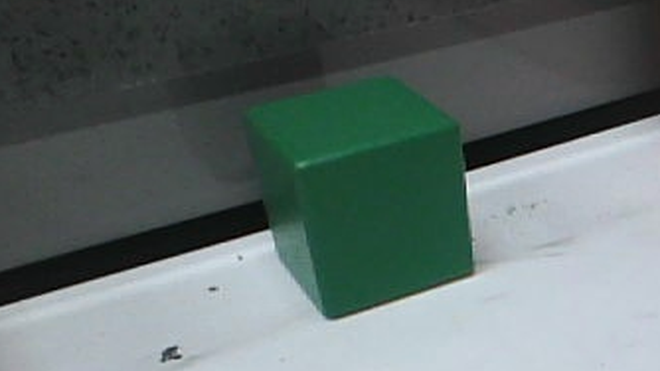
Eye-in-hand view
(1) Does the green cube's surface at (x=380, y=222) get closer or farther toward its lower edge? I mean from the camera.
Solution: Farther
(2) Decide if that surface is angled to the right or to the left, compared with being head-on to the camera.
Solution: To the right
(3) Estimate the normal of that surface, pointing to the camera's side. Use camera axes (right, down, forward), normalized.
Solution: (0.31, 0.34, -0.89)
